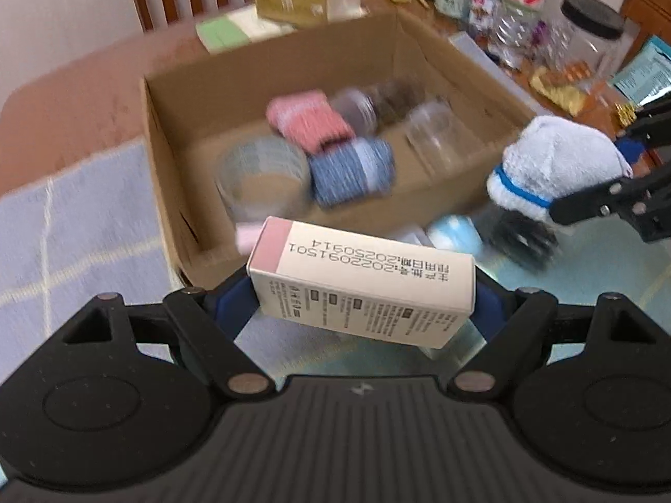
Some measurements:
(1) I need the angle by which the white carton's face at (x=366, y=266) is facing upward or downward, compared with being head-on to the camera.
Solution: 25° up
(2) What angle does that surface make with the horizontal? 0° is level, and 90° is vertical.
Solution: 2°
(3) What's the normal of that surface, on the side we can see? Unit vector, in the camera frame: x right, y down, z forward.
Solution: (0.02, -0.46, -0.89)
